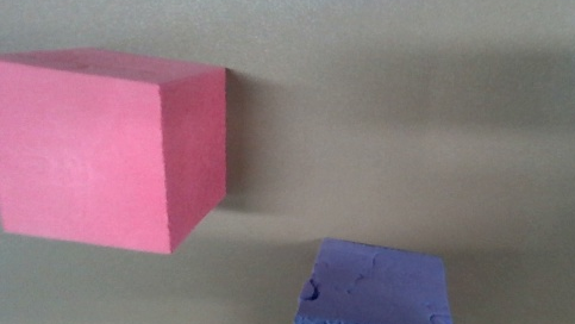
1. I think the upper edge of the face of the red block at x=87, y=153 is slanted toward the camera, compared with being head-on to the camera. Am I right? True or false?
True
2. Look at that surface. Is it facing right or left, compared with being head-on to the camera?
Left
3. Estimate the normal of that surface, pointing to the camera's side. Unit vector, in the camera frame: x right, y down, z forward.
(-0.21, 0.28, -0.94)
